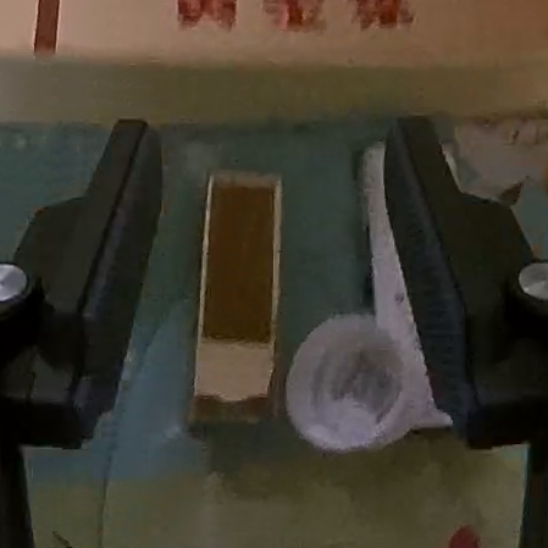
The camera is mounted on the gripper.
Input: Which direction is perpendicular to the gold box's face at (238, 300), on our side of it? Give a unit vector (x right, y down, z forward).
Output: [0.18, -0.32, -0.93]
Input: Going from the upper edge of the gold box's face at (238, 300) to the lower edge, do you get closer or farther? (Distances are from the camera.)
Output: closer
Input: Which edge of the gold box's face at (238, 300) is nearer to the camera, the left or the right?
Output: left
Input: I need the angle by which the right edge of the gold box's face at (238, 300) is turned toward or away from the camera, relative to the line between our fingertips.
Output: 10 degrees away
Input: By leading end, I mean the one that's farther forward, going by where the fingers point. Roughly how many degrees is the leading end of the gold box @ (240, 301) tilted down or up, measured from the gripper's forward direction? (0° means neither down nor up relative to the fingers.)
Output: 31 degrees up
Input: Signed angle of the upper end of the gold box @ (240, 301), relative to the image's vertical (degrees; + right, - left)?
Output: 3
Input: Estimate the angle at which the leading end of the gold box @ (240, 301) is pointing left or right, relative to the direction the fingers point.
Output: 2 degrees right
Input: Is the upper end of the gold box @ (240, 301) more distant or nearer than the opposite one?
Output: more distant
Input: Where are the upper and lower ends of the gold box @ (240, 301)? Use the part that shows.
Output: (247, 172) and (234, 429)
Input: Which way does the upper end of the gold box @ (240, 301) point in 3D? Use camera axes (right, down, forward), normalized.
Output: [0.03, -0.95, 0.33]
